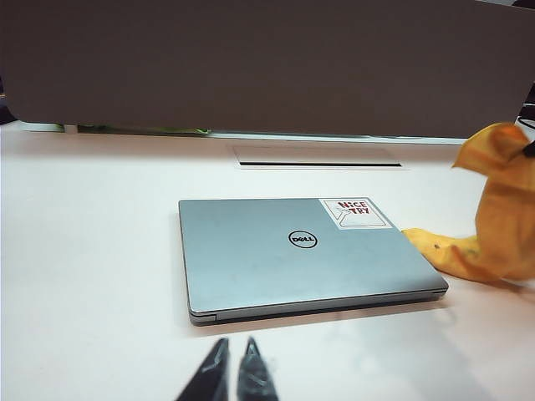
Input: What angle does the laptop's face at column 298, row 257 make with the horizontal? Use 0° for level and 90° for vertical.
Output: 0°.
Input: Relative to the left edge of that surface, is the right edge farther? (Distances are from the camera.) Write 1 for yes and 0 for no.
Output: 1
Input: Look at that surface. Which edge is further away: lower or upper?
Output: Upper.
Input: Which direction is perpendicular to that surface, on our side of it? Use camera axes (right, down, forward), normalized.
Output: x=0.13, y=-0.85, z=-0.51
